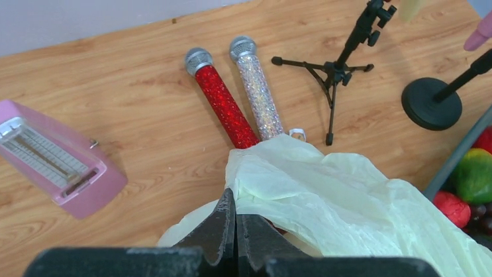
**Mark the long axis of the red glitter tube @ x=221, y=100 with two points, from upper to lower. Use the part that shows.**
x=190, y=49 and x=249, y=148

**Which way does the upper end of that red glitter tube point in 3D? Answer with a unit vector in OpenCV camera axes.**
x=-0.50, y=-0.83, z=0.26

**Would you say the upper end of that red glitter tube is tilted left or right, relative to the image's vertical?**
left

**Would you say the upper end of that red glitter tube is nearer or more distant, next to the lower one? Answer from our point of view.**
more distant

